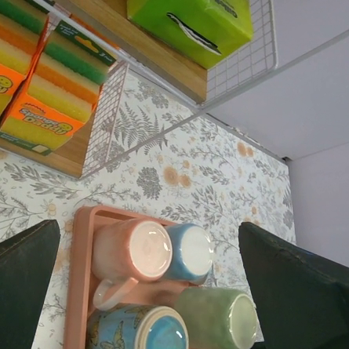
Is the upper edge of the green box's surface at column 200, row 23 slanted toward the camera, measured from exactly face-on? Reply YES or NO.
YES
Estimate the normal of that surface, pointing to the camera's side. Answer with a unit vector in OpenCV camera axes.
x=0.04, y=0.92, z=-0.39
